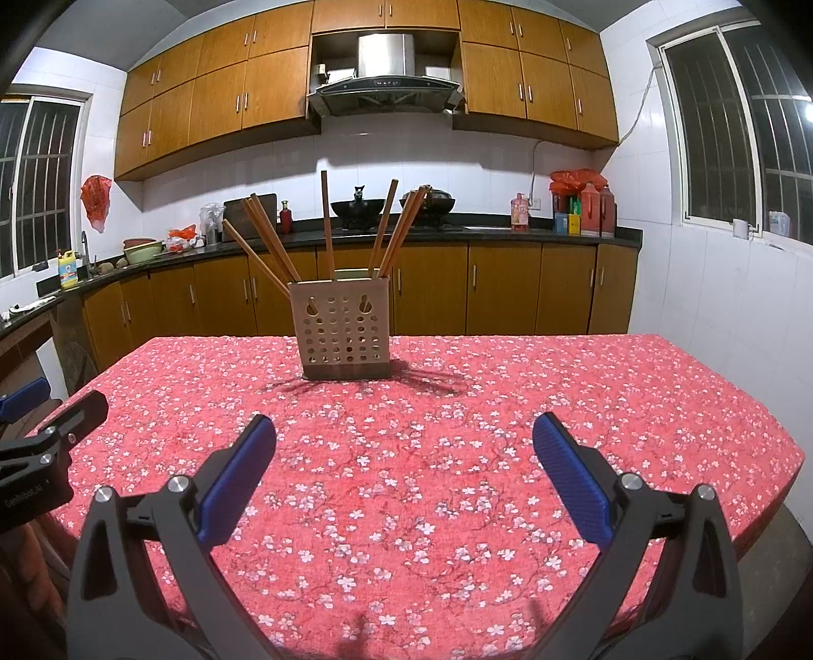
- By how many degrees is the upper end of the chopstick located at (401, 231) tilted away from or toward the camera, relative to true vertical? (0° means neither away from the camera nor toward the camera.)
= Toward the camera by 17°
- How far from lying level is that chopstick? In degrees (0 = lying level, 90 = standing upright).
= 61°
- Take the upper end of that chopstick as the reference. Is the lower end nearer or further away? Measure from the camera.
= Further away
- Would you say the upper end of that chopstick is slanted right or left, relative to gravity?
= Right
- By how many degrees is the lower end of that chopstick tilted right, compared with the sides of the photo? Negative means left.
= -25
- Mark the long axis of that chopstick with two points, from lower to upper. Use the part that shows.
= (380, 277) and (422, 185)
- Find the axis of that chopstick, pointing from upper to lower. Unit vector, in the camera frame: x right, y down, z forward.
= x=-0.40, y=0.74, z=0.55
